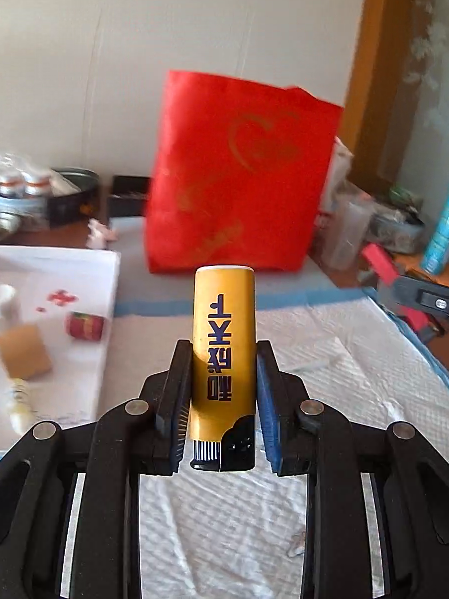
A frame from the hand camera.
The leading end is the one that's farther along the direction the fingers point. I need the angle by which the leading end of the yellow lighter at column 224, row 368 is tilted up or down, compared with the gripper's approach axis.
Up by 59 deg
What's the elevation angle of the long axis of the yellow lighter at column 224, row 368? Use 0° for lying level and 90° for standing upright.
41 deg
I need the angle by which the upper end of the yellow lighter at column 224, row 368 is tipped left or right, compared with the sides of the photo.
0 deg
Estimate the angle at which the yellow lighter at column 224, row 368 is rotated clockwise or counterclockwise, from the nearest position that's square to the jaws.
0 deg
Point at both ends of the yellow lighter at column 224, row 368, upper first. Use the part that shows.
column 225, row 265 and column 223, row 471
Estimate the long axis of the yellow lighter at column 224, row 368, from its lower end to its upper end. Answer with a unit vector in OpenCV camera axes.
[0.01, -0.98, 0.21]
